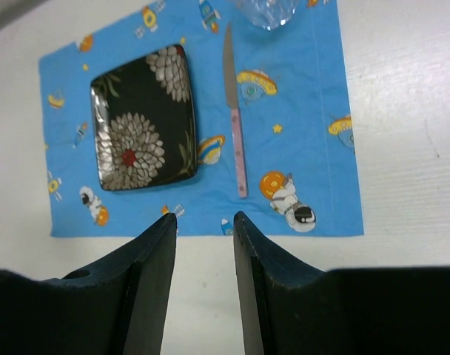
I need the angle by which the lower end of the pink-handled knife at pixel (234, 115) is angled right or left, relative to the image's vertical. 7 degrees right.
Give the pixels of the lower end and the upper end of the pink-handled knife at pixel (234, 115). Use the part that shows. (244, 197) and (223, 24)
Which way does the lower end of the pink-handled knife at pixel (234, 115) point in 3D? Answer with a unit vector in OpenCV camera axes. (0.11, 0.99, -0.07)
